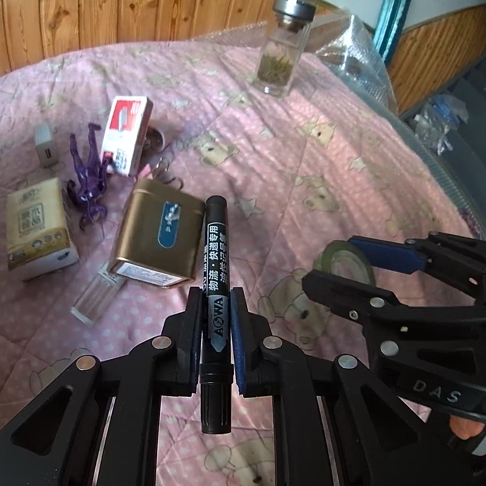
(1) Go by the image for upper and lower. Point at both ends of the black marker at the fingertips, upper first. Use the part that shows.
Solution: (x=216, y=195) and (x=215, y=434)
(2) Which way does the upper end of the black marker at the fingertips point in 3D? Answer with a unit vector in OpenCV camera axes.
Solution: (-0.06, -0.83, 0.55)
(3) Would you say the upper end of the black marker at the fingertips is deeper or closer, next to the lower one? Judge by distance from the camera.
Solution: Deeper
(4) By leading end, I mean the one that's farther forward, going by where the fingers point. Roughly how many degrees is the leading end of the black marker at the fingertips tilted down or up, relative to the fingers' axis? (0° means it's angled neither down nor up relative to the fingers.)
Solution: Up by 38 deg
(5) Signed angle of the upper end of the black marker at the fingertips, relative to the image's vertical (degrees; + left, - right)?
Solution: 0
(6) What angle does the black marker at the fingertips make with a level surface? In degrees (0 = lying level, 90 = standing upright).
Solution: 4 deg
